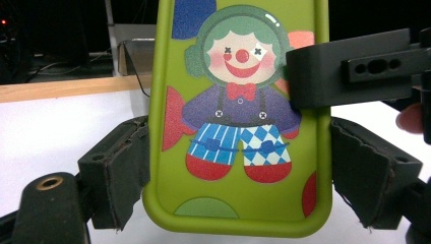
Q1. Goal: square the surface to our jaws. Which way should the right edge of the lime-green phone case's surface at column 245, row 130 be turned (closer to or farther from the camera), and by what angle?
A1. turn it farther from the camera by 3 degrees

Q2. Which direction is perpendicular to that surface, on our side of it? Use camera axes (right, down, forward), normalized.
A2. (-0.06, -0.11, -0.99)

